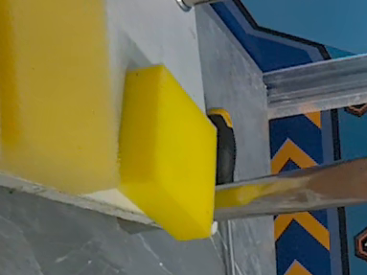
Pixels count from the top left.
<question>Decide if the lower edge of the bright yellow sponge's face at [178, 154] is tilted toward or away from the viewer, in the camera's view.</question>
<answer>Toward the viewer.</answer>
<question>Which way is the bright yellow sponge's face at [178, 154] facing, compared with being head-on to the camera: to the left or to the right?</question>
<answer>To the right.</answer>
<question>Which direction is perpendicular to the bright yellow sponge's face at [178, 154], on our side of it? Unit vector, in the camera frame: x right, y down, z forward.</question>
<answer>(0.87, -0.17, -0.46)</answer>
